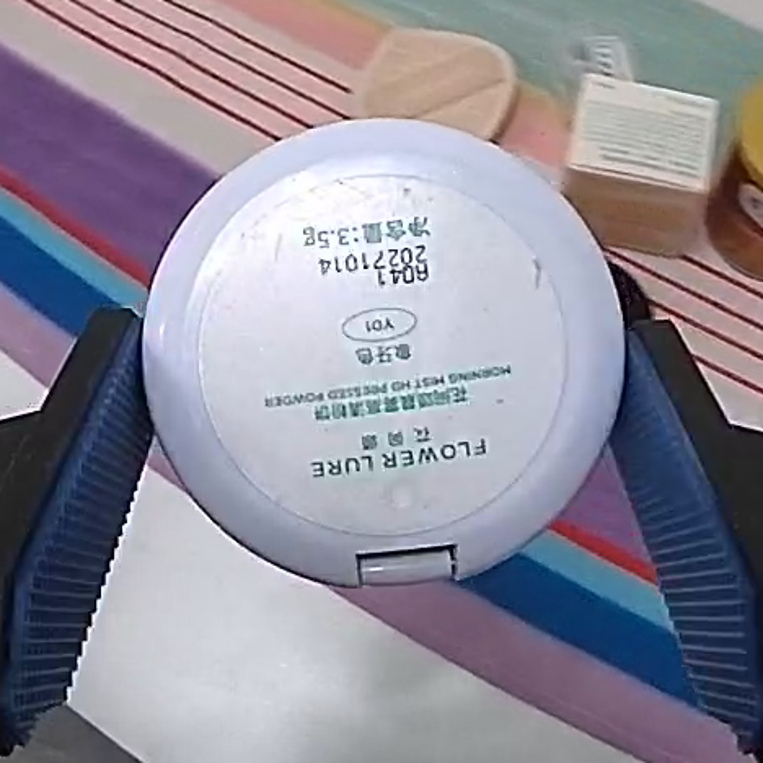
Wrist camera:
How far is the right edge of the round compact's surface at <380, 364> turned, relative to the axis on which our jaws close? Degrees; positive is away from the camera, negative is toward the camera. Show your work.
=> Normal (right, down, forward): x=0.00, y=-0.10, z=-1.00
Line between the fingertips: x=1.00, y=0.00, z=0.01
Result: -1
